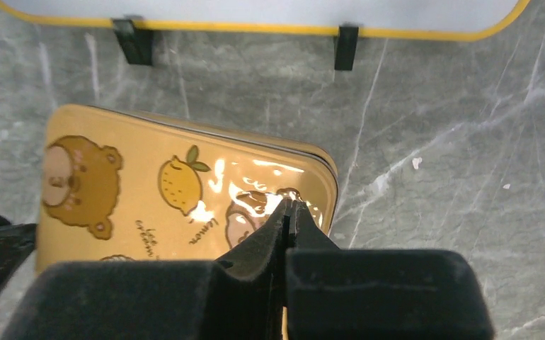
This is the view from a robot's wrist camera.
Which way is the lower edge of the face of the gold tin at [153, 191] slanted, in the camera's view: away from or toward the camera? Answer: Away from the camera.
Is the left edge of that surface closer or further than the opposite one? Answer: Further.
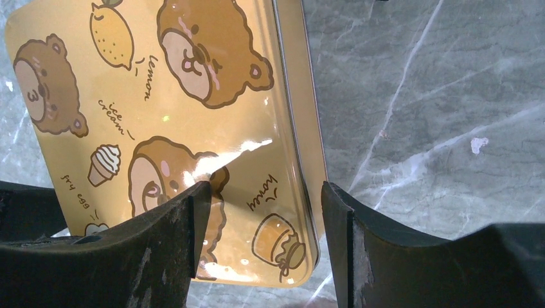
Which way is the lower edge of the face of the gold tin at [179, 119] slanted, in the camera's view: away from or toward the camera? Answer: Away from the camera.
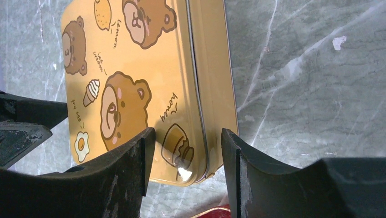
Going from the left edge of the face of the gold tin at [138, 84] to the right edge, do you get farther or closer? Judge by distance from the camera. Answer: Closer.
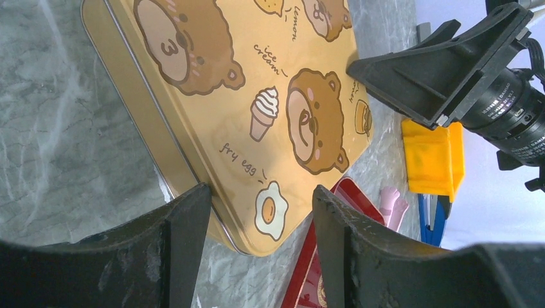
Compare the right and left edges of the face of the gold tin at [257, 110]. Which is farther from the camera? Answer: The right edge.
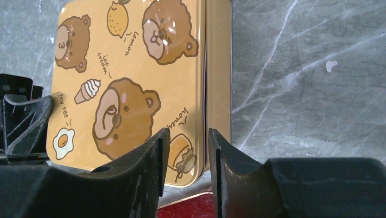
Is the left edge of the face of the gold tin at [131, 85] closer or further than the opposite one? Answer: Further.
